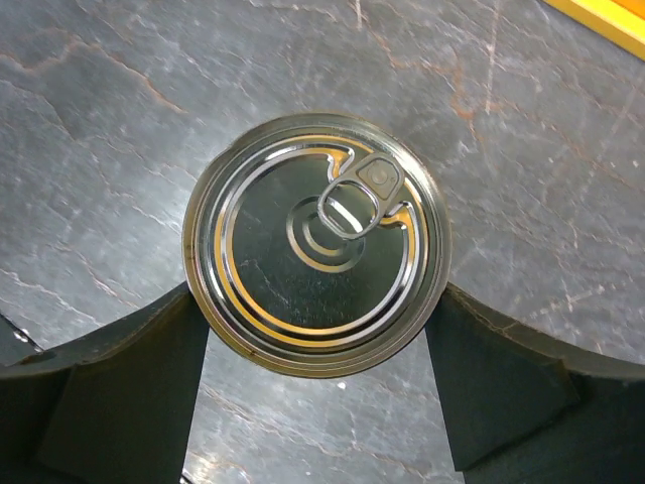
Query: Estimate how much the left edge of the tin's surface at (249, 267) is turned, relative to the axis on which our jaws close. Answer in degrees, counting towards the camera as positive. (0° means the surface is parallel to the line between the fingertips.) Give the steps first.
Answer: Normal (right, down, forward): (-0.02, -0.05, -1.00)
Line between the fingertips: (1.00, 0.00, 0.01)
Result: -1
